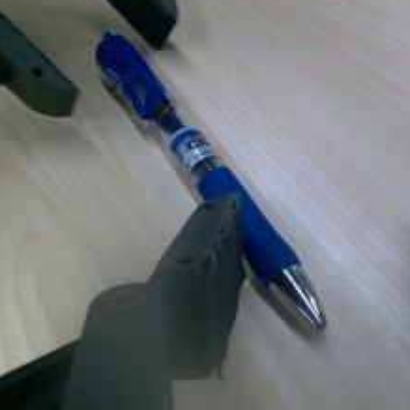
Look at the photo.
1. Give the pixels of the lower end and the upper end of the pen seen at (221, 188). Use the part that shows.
(326, 325) and (102, 34)
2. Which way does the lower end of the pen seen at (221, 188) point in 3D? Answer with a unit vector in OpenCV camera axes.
[0.47, 0.67, -0.58]
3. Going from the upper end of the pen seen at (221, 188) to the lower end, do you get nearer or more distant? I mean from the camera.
Nearer.
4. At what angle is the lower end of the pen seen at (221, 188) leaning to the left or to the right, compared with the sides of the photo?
Right by 38°.
